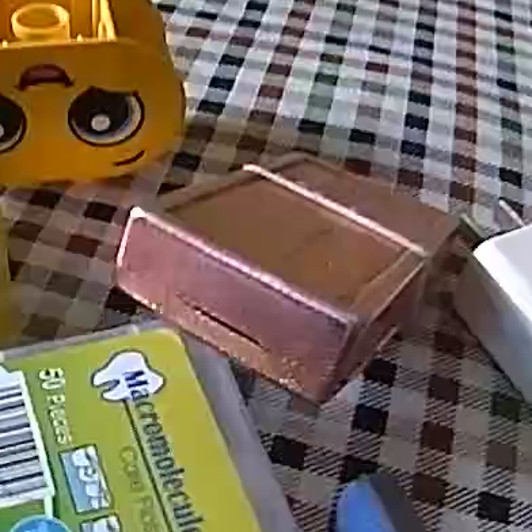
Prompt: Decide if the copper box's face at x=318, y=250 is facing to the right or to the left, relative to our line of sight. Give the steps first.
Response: Normal (right, down, forward): (0.24, -0.87, -0.44)
Result: Right.

